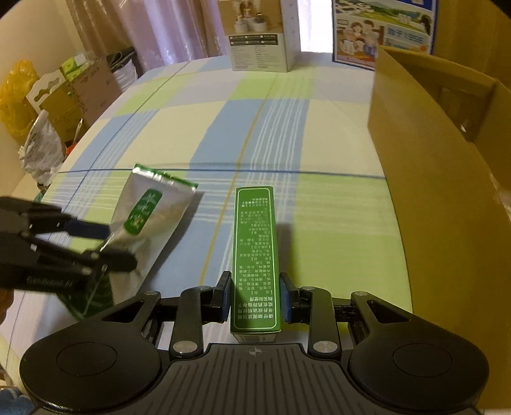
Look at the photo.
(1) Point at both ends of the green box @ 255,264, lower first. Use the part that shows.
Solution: 255,342 and 255,186
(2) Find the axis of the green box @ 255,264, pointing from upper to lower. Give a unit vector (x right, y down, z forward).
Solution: x=0.00, y=0.73, z=-0.68
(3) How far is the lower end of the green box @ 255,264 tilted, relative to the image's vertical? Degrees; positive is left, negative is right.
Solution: 0
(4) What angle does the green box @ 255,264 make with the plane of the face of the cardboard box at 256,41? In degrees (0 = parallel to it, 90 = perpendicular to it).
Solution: 65°.
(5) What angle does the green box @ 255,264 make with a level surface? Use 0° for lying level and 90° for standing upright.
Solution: 7°.
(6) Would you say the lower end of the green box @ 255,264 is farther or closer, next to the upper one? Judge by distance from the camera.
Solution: Closer.
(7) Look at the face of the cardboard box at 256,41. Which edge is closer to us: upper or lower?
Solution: Upper.
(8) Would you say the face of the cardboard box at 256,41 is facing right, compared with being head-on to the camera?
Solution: No.
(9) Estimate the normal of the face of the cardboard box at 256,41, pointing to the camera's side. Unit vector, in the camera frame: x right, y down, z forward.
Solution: x=-0.38, y=0.78, z=-0.50
